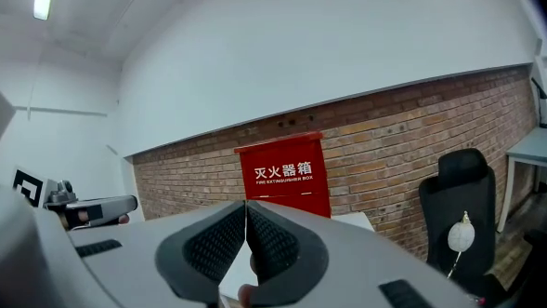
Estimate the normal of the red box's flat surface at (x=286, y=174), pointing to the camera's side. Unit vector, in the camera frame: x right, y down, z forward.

x=-0.24, y=0.15, z=-0.96

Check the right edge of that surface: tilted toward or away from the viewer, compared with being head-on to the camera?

toward

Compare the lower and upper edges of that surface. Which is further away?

lower

